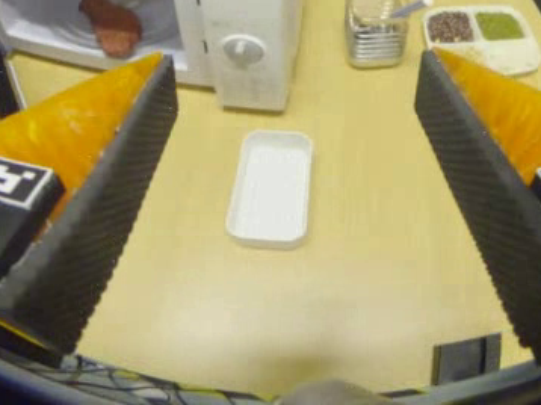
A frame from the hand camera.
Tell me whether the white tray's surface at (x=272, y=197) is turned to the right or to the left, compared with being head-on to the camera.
left

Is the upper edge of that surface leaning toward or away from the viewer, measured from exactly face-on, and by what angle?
25 deg away

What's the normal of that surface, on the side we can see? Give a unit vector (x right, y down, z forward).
x=-0.15, y=-0.40, z=-0.90

